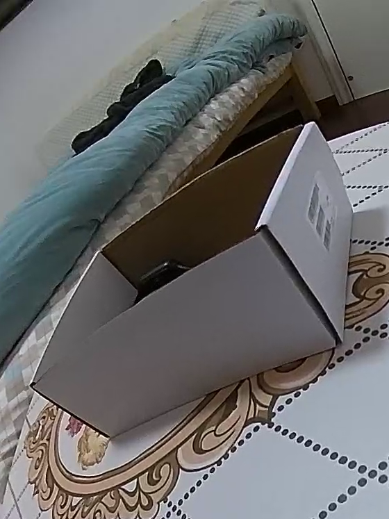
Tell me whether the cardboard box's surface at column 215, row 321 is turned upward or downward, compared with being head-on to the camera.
Downward.
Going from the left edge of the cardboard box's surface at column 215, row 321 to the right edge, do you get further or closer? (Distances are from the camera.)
Closer.
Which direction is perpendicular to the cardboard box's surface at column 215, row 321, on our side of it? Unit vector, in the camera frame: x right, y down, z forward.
x=-0.24, y=0.60, z=-0.76
